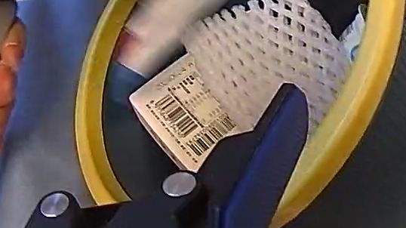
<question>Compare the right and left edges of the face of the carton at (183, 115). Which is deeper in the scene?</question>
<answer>Left.</answer>
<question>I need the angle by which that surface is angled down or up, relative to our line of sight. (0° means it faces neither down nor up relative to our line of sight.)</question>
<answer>29 deg up.</answer>
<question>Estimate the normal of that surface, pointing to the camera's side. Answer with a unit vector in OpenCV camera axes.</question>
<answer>x=-0.18, y=-0.48, z=-0.86</answer>
